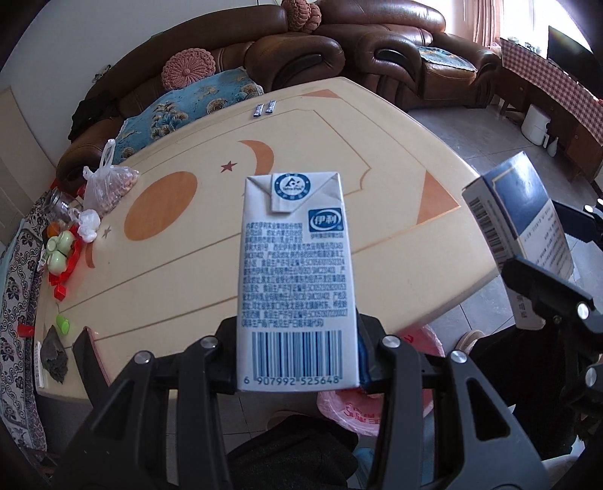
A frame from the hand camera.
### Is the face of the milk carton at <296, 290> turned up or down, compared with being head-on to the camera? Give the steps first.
Normal (right, down, forward): (0.01, -0.35, -0.94)
Result: Up.

